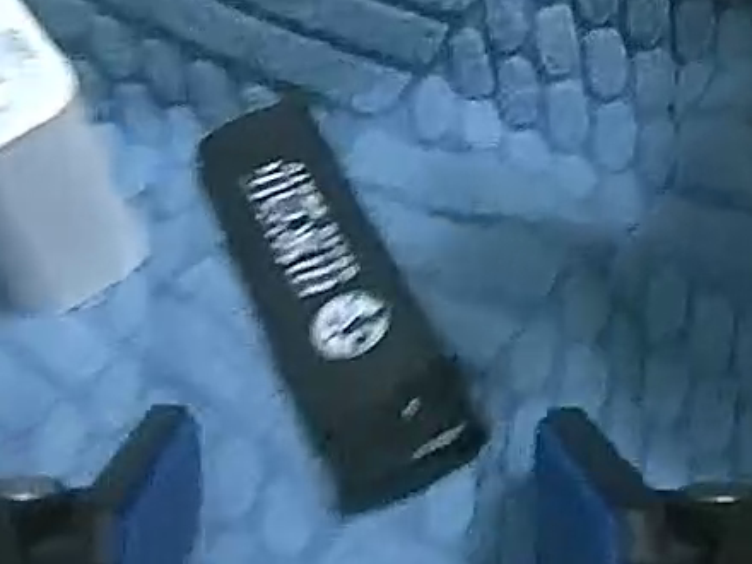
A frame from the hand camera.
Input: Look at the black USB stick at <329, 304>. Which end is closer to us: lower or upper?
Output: The lower end.
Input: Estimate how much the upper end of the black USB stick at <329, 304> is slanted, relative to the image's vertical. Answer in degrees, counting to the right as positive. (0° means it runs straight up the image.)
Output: -26
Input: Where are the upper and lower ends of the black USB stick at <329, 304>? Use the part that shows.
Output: <238, 117> and <422, 489>
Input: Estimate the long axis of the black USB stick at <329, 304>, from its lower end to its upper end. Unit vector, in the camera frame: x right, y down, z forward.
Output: [-0.37, -0.70, 0.61]
